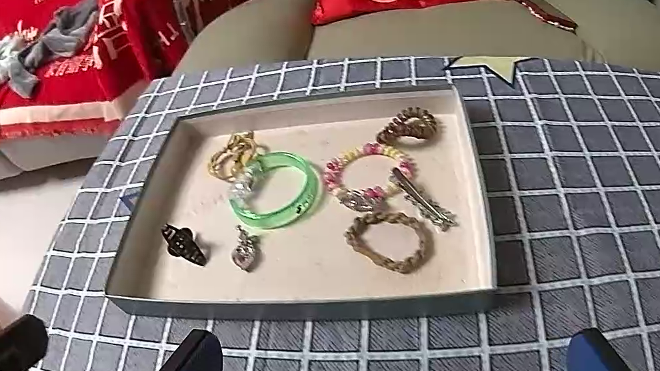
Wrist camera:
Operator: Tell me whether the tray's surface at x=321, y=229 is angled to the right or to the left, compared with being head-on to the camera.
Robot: To the left
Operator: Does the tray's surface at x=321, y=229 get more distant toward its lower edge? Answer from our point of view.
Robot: No
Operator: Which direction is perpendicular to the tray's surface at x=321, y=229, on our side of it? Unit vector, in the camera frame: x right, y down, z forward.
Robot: x=-0.20, y=-0.65, z=-0.73
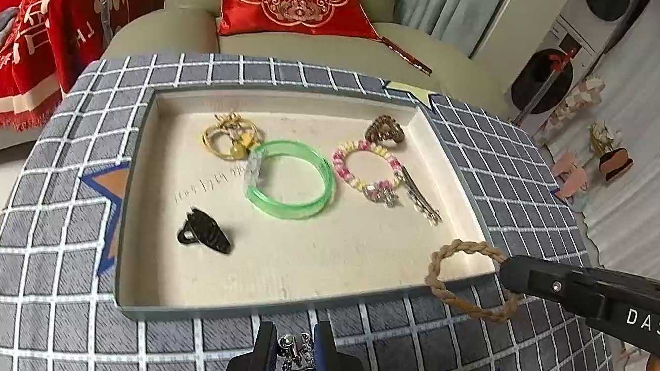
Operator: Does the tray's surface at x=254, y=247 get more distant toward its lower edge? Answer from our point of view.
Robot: No
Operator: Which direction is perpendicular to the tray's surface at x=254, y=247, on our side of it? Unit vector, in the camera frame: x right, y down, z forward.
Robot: x=0.28, y=-0.61, z=-0.74
